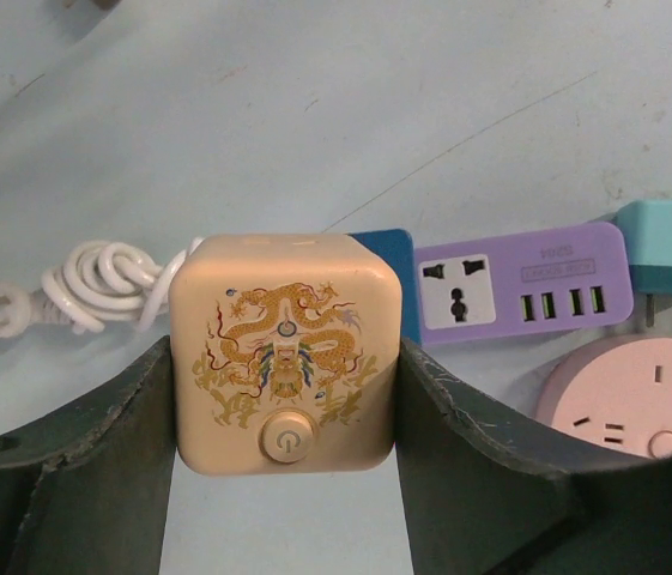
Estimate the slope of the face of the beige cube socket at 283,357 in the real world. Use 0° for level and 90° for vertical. 21°
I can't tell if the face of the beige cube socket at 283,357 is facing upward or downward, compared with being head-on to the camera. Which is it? Down
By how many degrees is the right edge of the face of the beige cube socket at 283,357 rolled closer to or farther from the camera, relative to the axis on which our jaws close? 4° farther
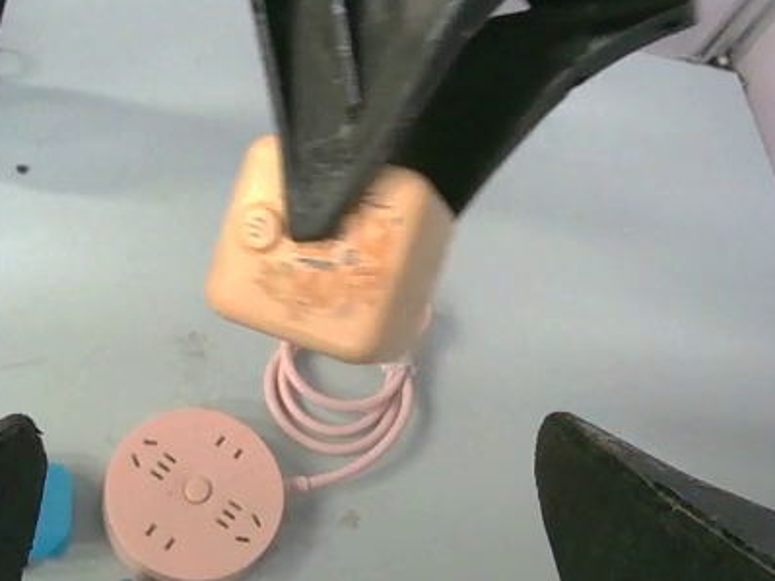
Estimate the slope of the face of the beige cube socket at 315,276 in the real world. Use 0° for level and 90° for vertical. 44°
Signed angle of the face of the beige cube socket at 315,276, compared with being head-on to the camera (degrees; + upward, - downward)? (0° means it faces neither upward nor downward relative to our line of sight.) 4
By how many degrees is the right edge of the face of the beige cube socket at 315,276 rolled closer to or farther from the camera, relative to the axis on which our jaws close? 18° closer
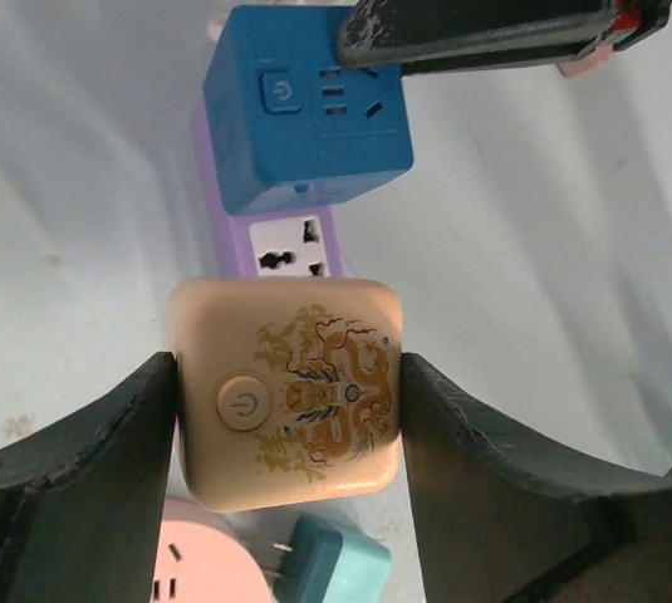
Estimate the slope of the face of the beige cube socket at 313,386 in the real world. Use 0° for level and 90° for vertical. 9°
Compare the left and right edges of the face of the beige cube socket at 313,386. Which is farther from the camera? Right
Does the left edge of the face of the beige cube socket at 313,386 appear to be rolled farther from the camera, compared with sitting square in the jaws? No
